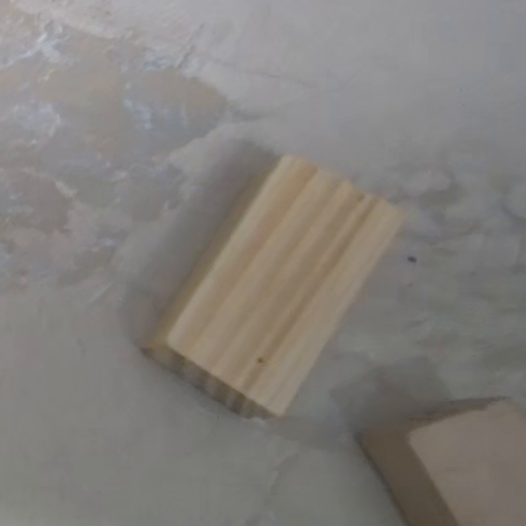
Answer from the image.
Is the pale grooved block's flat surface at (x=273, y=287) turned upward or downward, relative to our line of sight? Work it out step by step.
Normal (right, down, forward): [0.47, -0.25, -0.85]
Result: Up.
